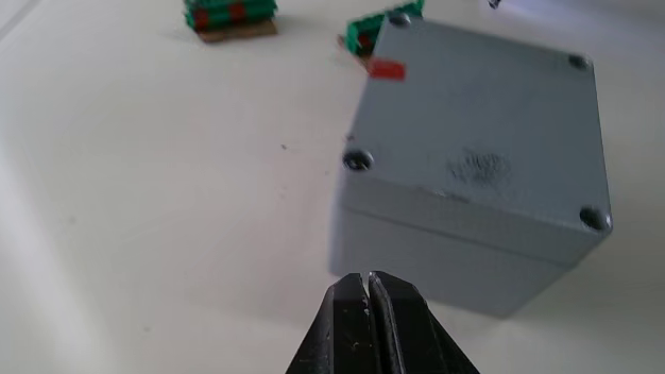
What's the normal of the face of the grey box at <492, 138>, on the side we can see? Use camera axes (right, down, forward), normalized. [0.08, -0.65, -0.76]
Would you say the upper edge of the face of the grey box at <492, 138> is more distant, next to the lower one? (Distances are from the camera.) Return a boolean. true
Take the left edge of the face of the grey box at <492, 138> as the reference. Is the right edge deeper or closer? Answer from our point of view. deeper
